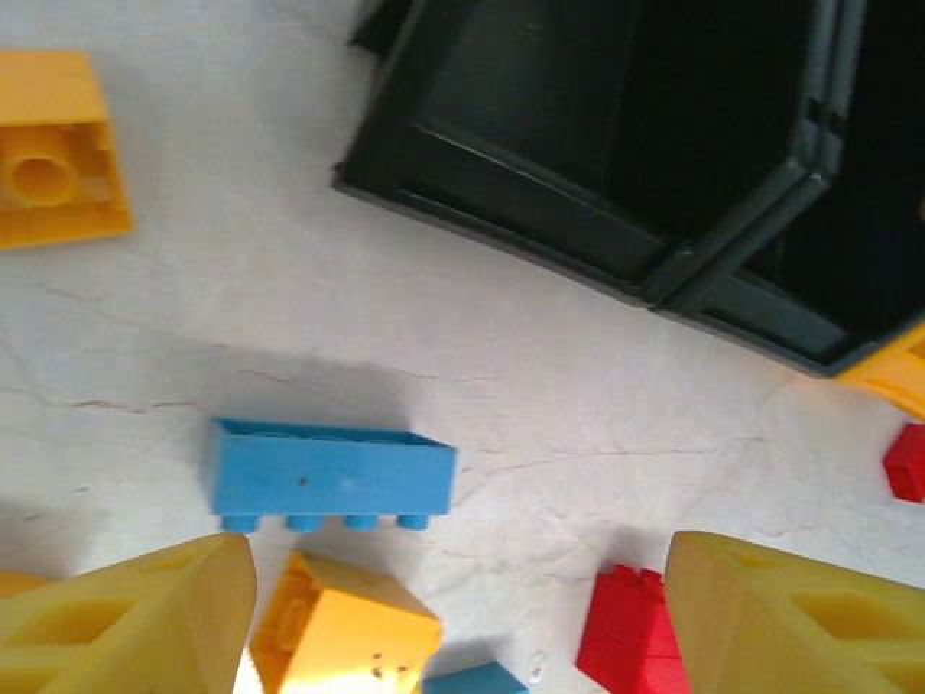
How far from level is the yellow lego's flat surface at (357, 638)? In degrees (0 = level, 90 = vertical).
1 degree
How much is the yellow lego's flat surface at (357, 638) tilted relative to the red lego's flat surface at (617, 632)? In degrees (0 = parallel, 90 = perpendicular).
88 degrees
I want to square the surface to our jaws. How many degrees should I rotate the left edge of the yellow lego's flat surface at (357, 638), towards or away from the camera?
Turn it away from the camera by 29 degrees
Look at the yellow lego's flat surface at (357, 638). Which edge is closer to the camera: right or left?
The left edge
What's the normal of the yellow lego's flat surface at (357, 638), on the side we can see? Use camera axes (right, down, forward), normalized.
[0.50, 0.01, -0.87]
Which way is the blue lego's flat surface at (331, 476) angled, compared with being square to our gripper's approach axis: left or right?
Right
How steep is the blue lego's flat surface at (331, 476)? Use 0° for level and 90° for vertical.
1 degree
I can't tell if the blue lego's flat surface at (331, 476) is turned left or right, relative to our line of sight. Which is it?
Right
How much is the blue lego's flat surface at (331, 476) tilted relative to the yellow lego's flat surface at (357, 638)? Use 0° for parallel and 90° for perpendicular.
0 degrees
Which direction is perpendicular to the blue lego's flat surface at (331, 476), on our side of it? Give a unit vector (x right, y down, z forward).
[0.50, 0.02, -0.87]
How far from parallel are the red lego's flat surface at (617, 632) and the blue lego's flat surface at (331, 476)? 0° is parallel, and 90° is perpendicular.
88 degrees
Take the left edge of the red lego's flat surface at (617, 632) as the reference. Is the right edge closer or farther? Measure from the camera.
Closer
